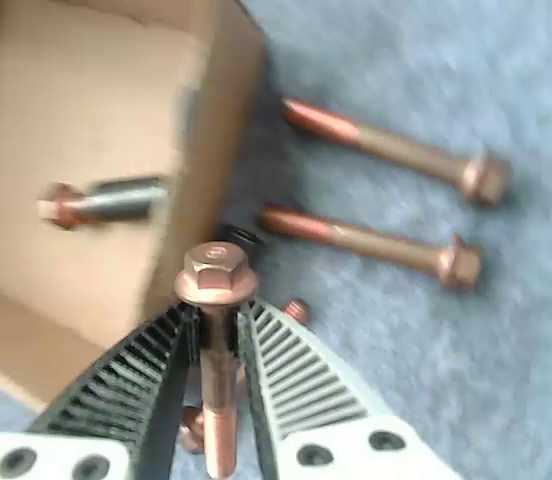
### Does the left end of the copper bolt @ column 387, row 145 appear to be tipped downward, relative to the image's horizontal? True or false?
False

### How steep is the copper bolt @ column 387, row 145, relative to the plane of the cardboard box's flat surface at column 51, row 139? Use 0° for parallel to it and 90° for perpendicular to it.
4°

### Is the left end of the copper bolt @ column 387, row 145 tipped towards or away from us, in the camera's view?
Away

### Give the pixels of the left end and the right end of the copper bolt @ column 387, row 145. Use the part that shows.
column 281, row 107 and column 506, row 188

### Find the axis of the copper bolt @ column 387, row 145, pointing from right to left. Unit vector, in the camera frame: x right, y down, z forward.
[-0.86, -0.42, 0.29]

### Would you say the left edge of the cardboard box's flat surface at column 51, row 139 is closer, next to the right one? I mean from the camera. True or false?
False

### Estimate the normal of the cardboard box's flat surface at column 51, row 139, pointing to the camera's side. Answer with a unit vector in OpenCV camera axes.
[-0.27, 0.07, -0.96]

